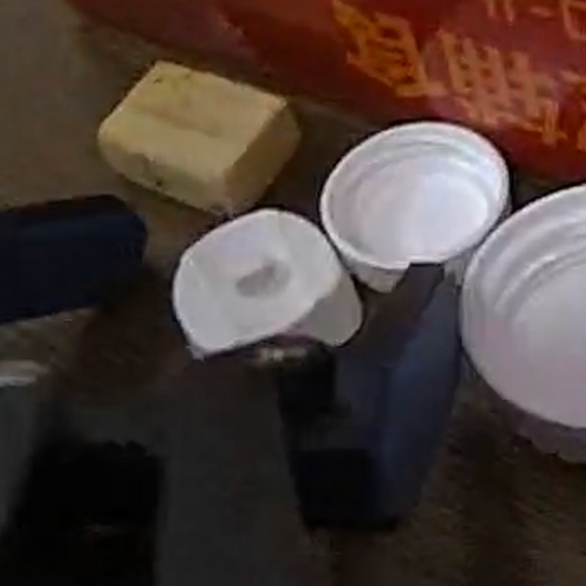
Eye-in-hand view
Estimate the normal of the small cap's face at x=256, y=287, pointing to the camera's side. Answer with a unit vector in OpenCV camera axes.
x=-0.29, y=-0.57, z=-0.77
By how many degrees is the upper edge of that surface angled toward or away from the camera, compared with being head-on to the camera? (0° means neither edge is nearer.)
Away from the camera by 37 deg
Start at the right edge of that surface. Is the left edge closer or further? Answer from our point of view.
Further
